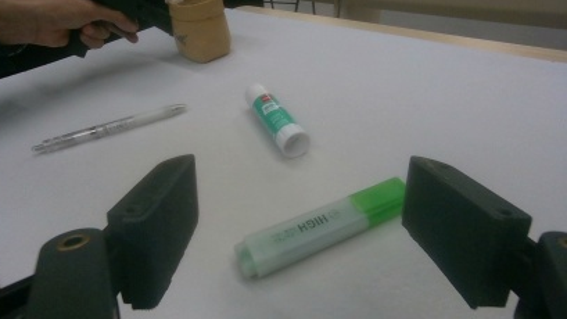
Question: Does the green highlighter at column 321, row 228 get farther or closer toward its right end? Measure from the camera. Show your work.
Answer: Ends: right column 407, row 190; left column 236, row 266
Axis, left to right (right, down, forward): (0.89, -0.32, 0.32)
Result: farther

